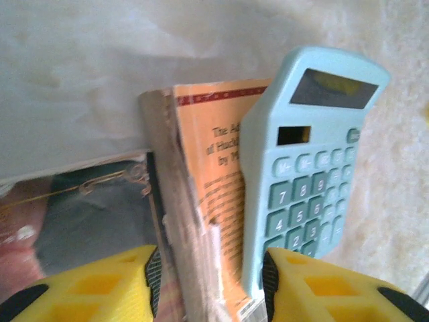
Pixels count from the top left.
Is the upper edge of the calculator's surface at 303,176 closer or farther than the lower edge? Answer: closer
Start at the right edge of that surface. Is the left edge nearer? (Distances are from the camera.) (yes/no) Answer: yes
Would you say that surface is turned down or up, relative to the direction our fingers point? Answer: up
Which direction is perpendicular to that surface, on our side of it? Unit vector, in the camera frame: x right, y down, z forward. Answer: [0.64, 0.19, -0.75]
